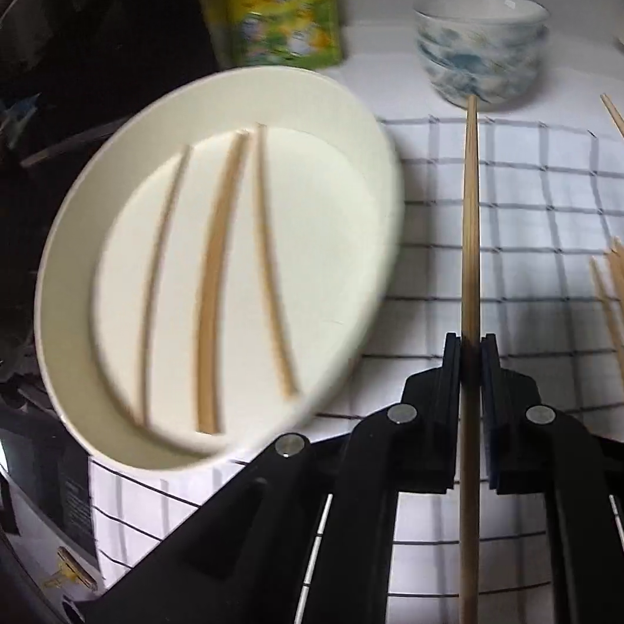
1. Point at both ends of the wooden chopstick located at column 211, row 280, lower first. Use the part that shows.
column 209, row 433 and column 243, row 130
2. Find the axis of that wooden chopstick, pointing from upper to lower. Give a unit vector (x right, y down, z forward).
[0.02, 0.94, -0.35]
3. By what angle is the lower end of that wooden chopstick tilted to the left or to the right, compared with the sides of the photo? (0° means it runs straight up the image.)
To the left by 6 degrees
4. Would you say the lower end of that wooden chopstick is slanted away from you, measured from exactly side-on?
Nope
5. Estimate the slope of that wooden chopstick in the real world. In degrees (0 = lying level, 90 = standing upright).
1 degree
